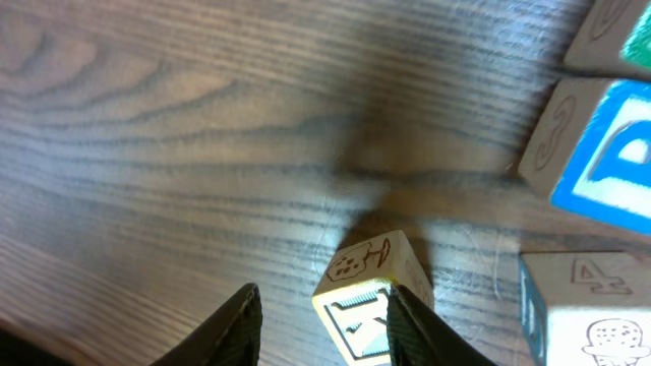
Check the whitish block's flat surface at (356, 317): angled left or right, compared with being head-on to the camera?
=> Left.
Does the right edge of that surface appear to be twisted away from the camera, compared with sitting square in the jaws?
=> No.
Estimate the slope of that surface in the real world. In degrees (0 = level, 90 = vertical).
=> 2°.
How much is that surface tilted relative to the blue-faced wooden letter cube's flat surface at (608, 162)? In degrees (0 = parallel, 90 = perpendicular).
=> 1°.
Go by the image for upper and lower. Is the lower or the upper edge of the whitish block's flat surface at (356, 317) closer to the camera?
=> The upper edge.
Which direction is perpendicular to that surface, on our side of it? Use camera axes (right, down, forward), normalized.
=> (-0.26, 0.28, -0.92)
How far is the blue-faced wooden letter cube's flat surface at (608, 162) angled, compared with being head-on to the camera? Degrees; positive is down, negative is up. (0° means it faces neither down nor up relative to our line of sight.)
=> 15
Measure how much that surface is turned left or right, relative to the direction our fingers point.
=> Left by 16°.
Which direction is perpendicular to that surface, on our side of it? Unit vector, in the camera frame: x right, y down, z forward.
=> (-0.28, 0.29, -0.91)
